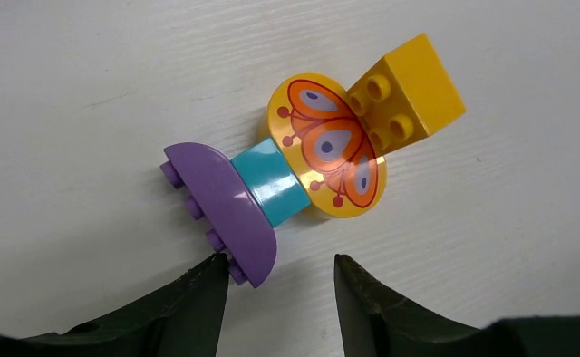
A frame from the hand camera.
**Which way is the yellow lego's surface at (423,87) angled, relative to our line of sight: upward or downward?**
up

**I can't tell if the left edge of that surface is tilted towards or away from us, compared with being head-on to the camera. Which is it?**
towards

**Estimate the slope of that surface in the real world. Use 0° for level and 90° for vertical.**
4 degrees

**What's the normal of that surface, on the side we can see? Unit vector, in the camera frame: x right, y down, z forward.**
x=0.25, y=-0.18, z=-0.95

